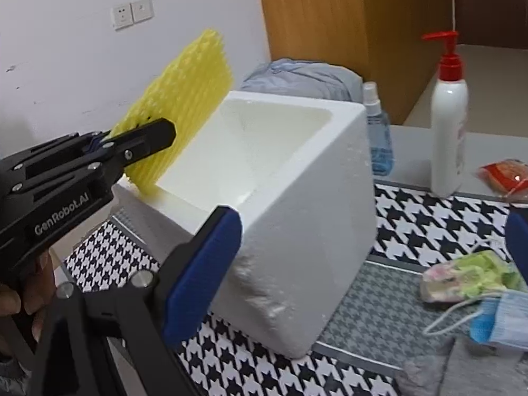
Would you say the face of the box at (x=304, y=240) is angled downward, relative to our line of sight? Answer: yes
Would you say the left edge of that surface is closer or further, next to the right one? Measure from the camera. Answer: closer
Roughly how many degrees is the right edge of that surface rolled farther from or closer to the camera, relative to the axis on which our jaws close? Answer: farther by 66°
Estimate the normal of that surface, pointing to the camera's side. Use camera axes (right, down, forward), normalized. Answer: [0.74, 0.24, -0.63]
